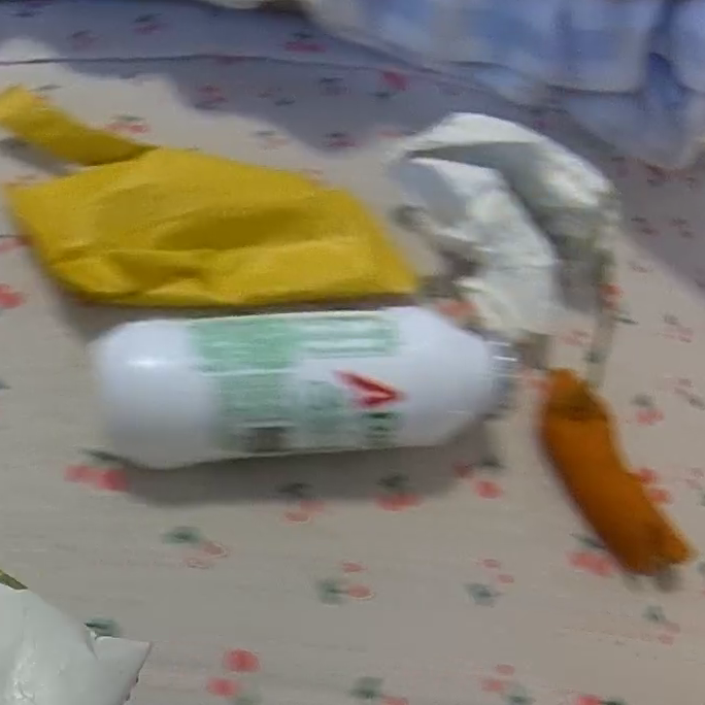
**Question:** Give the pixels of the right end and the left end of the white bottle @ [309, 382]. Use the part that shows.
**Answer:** [516, 369] and [100, 405]

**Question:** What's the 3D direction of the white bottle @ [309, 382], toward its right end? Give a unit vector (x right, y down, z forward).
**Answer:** [0.93, -0.09, 0.36]

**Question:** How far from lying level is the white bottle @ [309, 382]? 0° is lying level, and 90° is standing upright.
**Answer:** 4°

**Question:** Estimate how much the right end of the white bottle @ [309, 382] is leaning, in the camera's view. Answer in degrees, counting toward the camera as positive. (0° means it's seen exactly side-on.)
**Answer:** -19

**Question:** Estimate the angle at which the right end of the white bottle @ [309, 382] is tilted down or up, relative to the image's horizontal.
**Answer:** up by 5°

